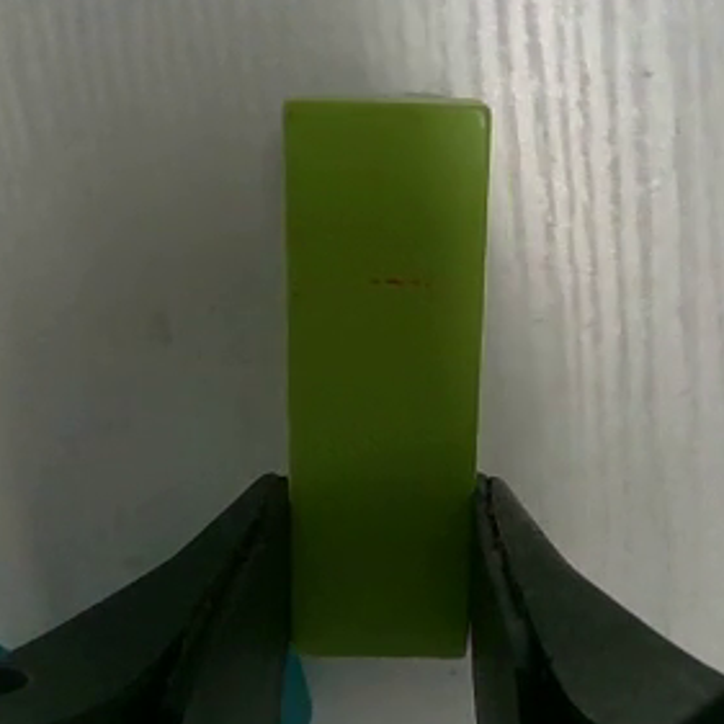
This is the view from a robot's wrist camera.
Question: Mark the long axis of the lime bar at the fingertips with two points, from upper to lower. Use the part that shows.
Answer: (385,100) and (384,656)

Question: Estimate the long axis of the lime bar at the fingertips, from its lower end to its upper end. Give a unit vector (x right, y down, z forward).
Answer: (0.00, -0.96, -0.27)

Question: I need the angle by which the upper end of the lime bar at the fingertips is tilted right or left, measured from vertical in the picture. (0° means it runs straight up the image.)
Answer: 0 degrees

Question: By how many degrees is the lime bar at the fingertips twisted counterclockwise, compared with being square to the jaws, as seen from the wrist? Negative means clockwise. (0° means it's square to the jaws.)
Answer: 0

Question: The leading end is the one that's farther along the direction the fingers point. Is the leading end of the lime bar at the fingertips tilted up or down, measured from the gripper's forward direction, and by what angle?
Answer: up by 56 degrees

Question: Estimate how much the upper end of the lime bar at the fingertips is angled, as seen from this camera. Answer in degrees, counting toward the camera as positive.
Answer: 18

